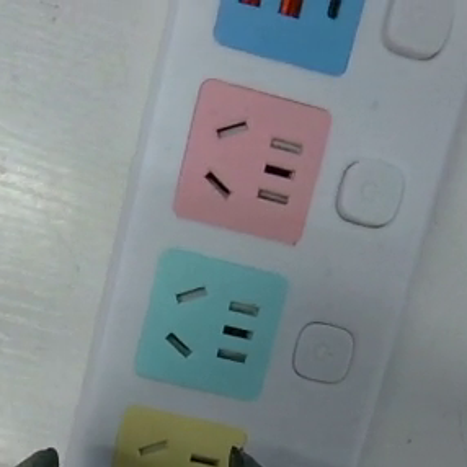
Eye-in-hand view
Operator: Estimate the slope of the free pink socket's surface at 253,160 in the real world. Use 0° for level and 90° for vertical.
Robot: 1 deg.
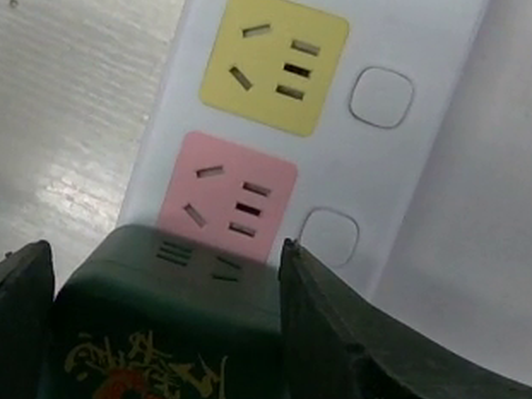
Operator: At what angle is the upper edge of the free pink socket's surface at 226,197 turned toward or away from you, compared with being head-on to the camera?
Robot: Toward by 11 deg.
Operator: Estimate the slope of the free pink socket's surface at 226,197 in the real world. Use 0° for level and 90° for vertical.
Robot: 1 deg.
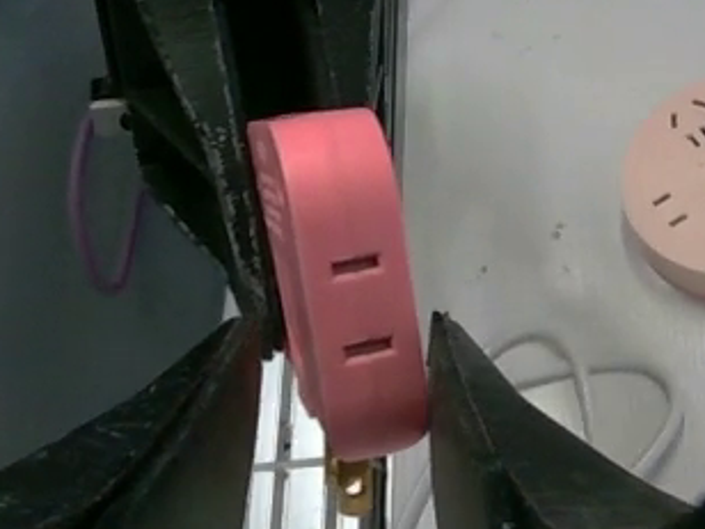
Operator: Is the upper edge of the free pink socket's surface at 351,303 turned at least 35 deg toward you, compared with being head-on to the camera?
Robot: No.
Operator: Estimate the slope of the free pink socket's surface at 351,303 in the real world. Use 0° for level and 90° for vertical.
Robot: 52 deg.
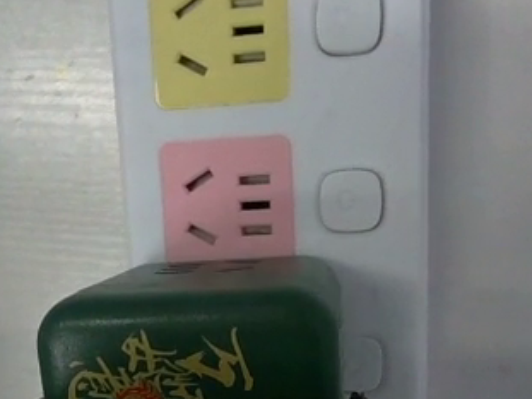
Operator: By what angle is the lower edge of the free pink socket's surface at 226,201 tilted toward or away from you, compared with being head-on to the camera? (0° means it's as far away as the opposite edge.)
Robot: Away by 2 deg.
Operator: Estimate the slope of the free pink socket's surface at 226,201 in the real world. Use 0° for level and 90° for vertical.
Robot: 1 deg.
